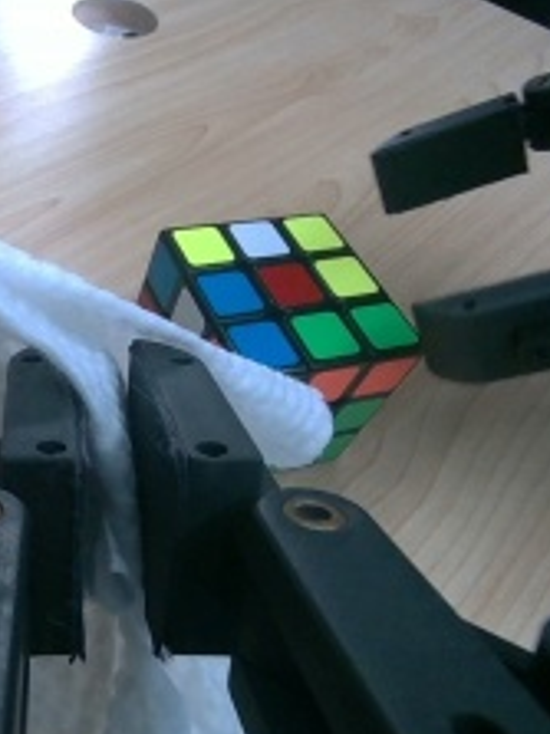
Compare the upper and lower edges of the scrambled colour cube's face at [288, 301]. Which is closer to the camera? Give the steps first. Normal (right, down, forward): x=0.34, y=-0.61, z=-0.71
Result: Lower
